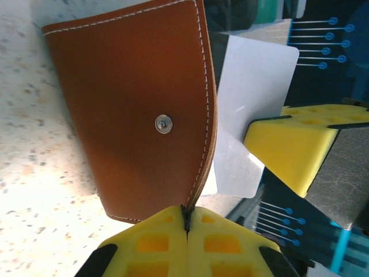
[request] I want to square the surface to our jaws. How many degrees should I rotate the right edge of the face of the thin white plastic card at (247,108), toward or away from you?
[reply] turn it 4 degrees toward me
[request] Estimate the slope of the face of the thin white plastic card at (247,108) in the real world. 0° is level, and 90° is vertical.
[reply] 54 degrees
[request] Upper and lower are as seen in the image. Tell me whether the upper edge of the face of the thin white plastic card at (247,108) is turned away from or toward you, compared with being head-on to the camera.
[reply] toward me
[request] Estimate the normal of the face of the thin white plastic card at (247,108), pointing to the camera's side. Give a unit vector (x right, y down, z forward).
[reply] [0.05, 0.34, -0.94]
